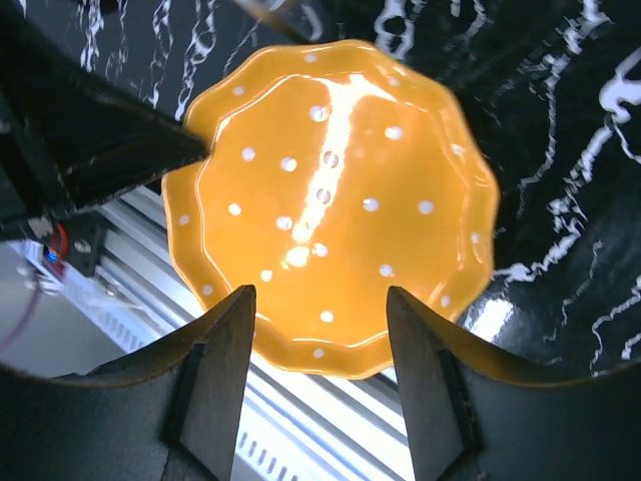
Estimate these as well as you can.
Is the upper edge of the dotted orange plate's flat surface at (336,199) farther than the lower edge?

no

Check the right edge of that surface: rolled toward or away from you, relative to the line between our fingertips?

toward me

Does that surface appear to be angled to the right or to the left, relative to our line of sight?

to the left

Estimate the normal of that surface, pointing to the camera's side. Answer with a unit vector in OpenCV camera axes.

(-0.26, 0.25, -0.93)

